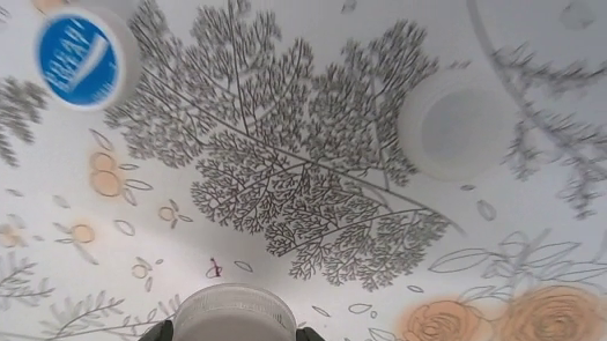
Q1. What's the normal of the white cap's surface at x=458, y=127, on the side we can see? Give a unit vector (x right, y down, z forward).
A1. x=0.02, y=0.28, z=-0.96

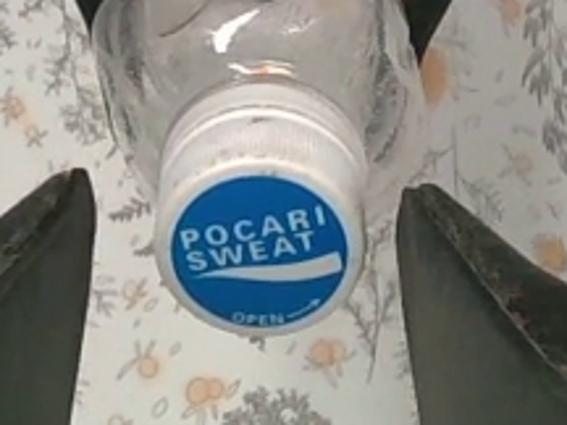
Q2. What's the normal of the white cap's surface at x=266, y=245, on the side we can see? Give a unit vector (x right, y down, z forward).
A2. x=0.03, y=0.46, z=-0.89

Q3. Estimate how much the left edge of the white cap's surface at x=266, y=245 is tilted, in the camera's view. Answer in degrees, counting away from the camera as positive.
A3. -1

